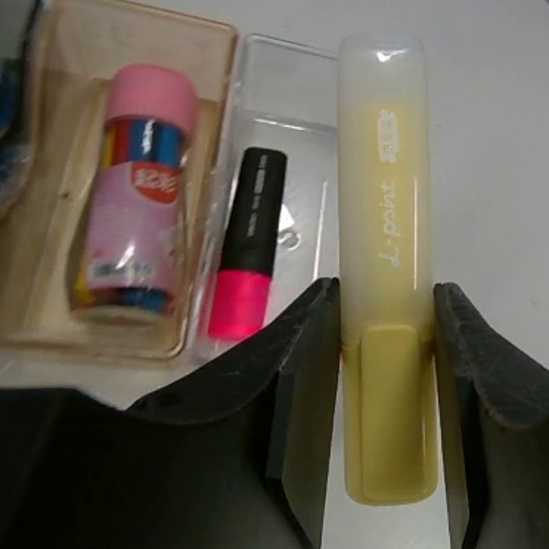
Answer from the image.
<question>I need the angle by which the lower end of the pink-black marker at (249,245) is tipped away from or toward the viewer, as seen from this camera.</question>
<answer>toward the viewer by 21 degrees</answer>
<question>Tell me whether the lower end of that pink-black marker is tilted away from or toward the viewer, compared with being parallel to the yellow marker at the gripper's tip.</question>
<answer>toward the viewer</answer>
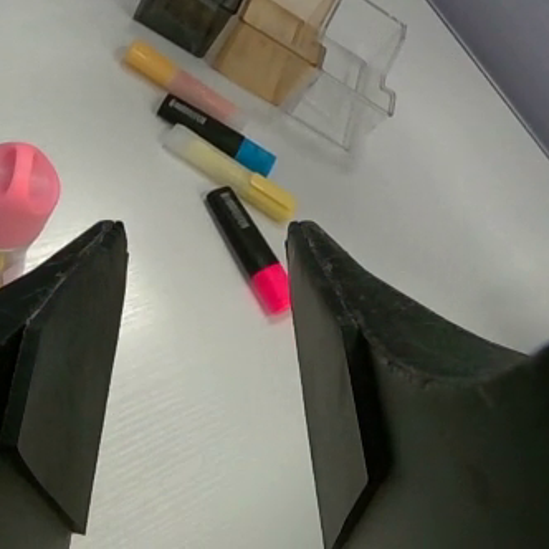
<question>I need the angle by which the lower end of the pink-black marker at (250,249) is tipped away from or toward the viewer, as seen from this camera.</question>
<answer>toward the viewer by 11 degrees</answer>
